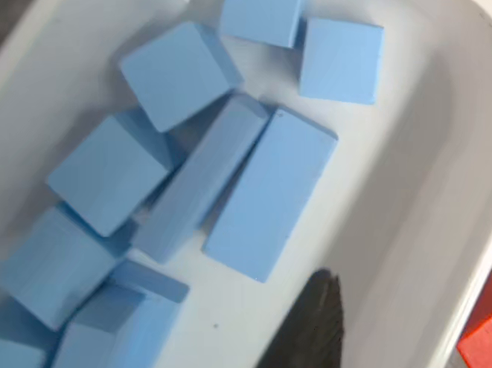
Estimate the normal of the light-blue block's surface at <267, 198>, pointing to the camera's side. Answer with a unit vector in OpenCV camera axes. [-0.17, 0.22, -0.96]
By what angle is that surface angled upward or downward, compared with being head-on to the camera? down by 14°
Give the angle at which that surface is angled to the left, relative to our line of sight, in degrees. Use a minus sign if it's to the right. 8
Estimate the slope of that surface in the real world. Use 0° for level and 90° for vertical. 0°
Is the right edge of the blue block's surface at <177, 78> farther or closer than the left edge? closer
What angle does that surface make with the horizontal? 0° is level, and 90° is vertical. 0°
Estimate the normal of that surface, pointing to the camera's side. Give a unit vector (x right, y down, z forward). [-0.17, 0.21, -0.96]
